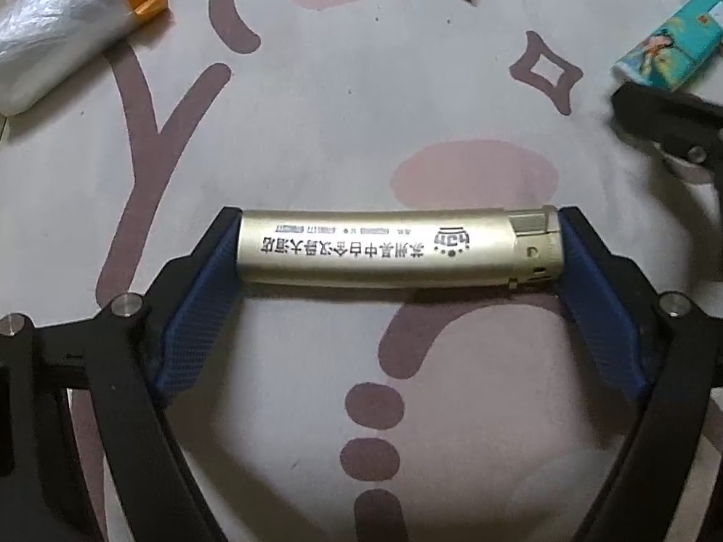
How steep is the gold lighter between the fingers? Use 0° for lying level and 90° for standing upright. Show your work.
Ends: left (x=237, y=246); right (x=562, y=243)
Axis, right to left (right, down, forward): [-0.99, -0.01, 0.11]
Up: [-0.06, -0.24, -0.97]
Result: 2°

